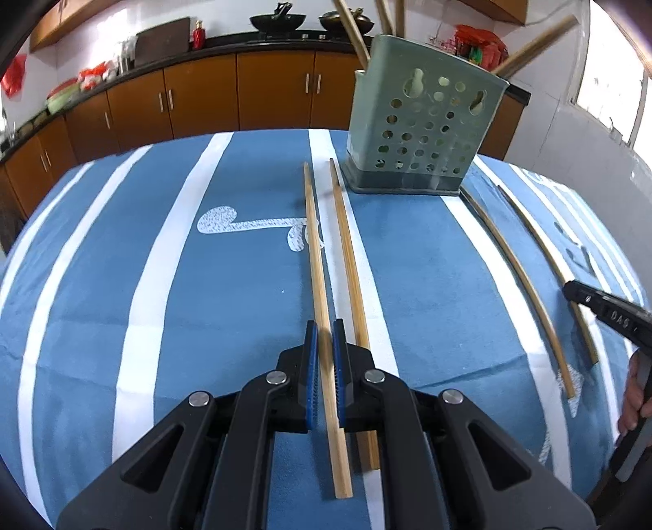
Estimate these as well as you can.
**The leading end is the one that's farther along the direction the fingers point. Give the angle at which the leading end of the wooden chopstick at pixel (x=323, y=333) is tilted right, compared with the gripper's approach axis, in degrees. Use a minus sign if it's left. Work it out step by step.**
Ends: upper (x=306, y=163); lower (x=343, y=498)
Axis, lower to upper (right, down, forward): [-0.10, -0.78, 0.62]
Fingers: [-0.01, -0.26, 0.96]
Result: -7

